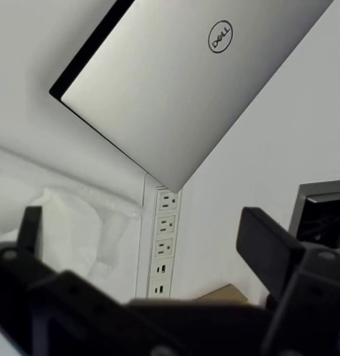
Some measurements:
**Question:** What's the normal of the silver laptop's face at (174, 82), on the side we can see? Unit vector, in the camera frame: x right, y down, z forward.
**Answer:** x=0.56, y=0.43, z=-0.71

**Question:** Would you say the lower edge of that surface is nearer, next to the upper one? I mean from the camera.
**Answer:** Nope

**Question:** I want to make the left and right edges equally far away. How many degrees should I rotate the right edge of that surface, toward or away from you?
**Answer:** Turn it 36° toward me

